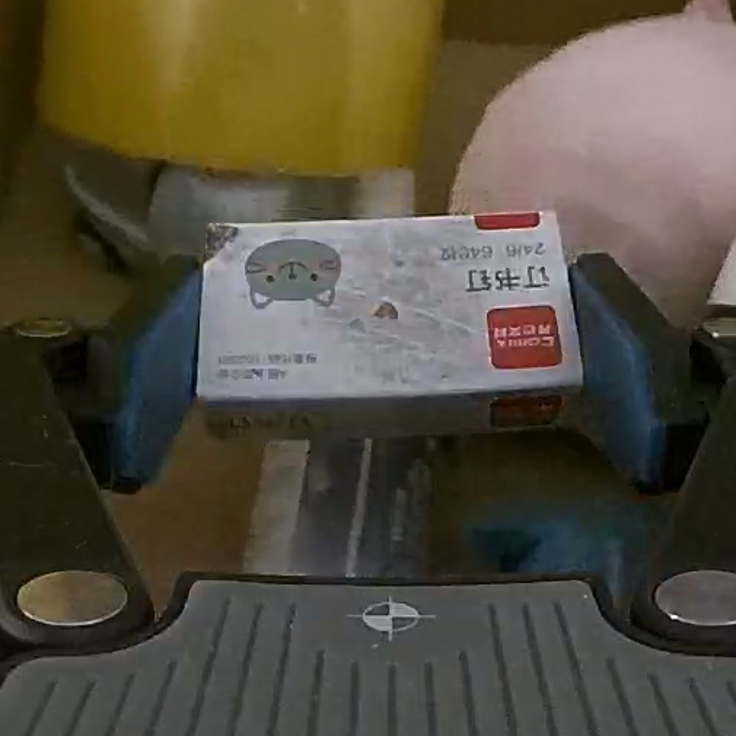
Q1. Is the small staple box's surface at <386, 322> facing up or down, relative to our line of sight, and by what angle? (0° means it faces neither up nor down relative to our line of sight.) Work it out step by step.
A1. Normal (right, down, forward): x=-0.04, y=-0.49, z=-0.87
Result: 32° up

